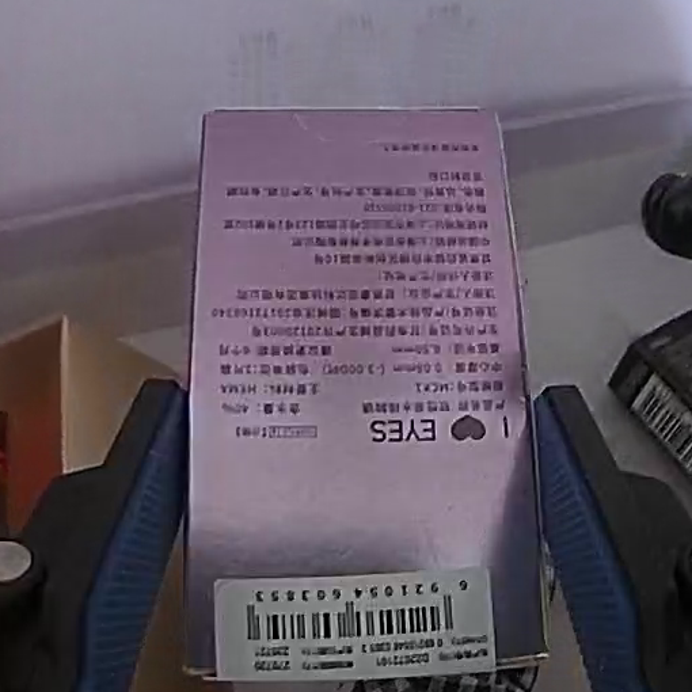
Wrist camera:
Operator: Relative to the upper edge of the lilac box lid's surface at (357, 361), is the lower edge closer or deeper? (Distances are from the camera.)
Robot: closer
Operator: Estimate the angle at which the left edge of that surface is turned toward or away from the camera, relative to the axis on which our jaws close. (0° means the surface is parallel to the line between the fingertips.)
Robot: 3° toward the camera
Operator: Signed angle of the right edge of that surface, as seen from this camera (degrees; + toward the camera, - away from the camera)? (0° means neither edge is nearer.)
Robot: -4
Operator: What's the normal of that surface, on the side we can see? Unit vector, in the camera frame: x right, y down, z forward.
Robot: x=0.05, y=-0.30, z=-0.95
